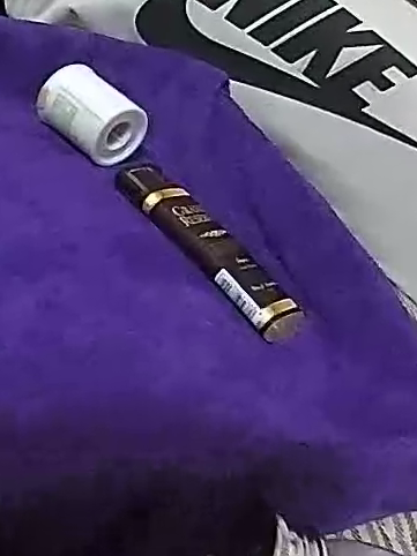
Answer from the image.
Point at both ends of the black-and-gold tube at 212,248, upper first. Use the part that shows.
125,167 and 292,336

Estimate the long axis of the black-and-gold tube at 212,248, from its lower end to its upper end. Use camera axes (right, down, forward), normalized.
[-0.67, -0.69, 0.29]

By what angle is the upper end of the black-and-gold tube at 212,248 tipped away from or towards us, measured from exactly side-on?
Away by 19 degrees.

